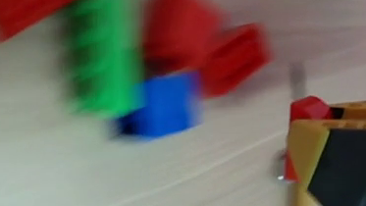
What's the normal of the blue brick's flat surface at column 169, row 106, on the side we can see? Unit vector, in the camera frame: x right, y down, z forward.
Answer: x=0.69, y=0.00, z=-0.72
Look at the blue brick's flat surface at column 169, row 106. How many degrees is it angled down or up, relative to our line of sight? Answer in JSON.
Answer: {"direction": "down", "degrees": 1}
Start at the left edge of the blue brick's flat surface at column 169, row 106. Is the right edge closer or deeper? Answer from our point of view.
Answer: Deeper.
